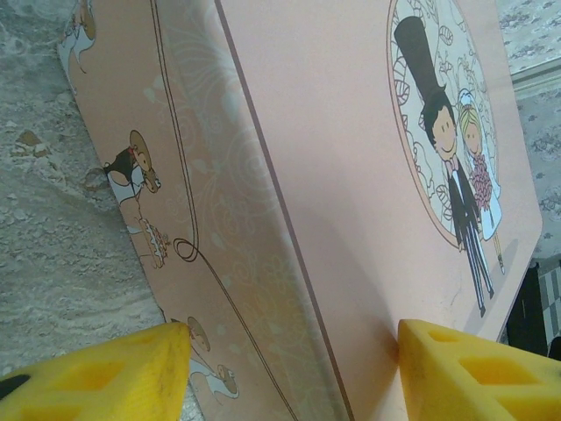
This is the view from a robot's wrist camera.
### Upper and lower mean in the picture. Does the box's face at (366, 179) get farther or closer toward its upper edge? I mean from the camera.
Farther.

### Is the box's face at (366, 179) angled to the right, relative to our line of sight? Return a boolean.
True

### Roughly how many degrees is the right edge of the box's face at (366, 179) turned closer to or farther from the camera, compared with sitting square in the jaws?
44 deg farther.

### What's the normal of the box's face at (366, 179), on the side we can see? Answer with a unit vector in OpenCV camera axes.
(0.68, -0.13, -0.72)

